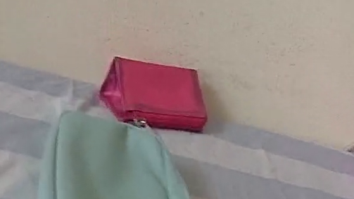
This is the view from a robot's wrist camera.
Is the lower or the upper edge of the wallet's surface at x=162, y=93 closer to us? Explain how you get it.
Normal (right, down, forward): x=0.47, y=-0.55, z=-0.69
Result: the lower edge
